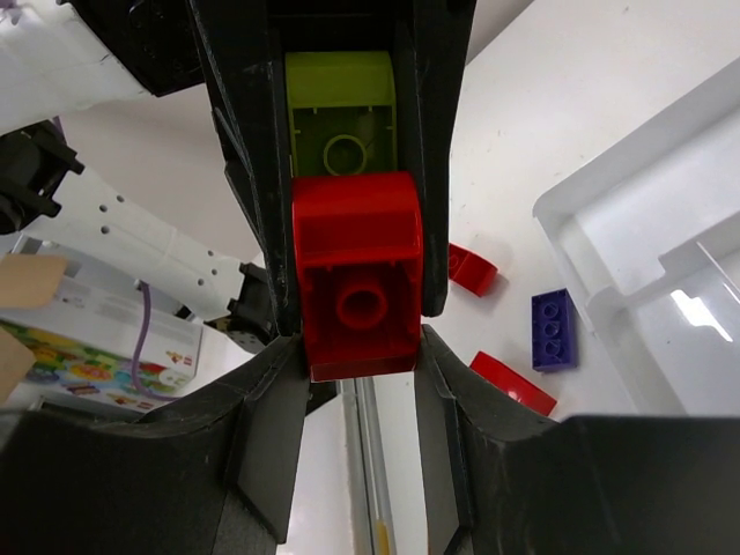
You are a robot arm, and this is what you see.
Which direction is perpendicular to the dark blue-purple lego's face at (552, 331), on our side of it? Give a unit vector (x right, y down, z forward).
x=-0.66, y=-0.43, z=-0.62
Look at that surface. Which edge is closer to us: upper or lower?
Lower
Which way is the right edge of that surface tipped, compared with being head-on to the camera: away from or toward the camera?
Toward
